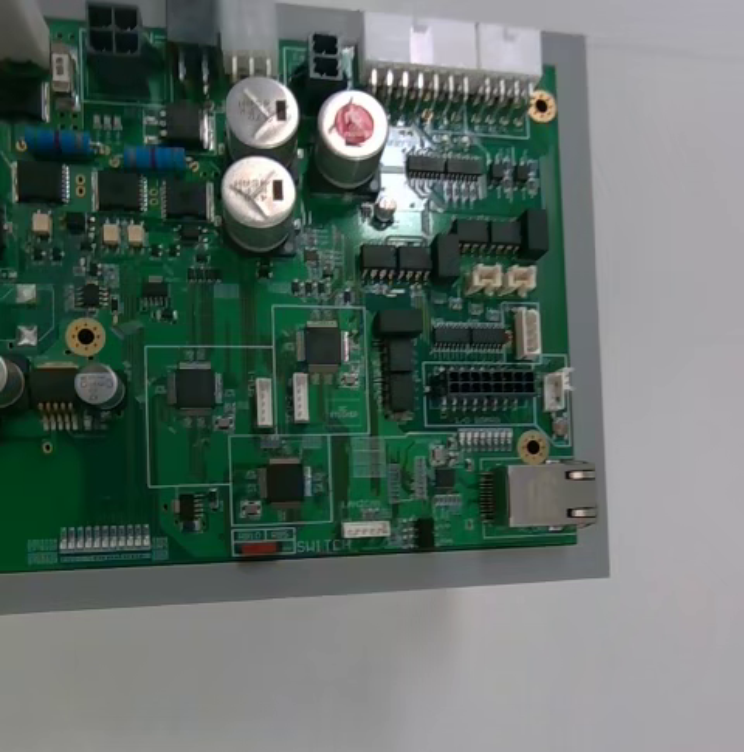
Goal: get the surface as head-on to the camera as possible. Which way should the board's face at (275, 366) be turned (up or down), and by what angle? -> turn it 12 degrees down
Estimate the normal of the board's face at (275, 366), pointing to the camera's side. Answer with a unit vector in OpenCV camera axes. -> [0.18, -0.20, -0.96]
